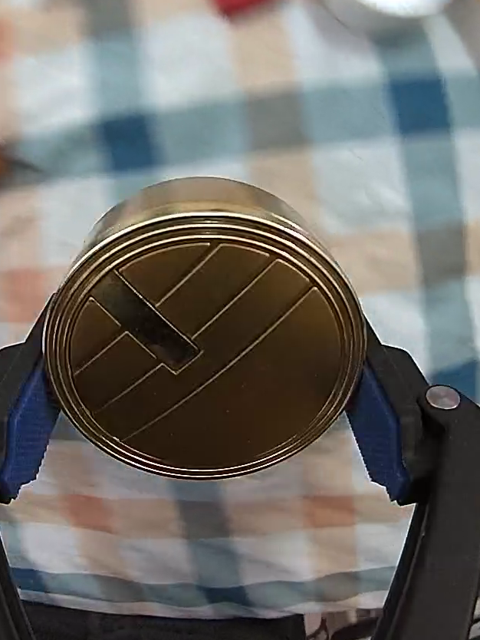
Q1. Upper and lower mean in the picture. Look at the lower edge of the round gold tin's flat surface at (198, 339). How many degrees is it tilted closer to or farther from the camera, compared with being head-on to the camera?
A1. 25 deg farther

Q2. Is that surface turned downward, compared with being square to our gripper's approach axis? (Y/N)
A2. N

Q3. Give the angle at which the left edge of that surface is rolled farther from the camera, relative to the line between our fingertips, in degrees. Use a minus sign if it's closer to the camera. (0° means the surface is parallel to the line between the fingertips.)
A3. 2

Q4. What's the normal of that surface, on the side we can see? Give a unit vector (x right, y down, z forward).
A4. x=0.05, y=0.39, z=-0.92

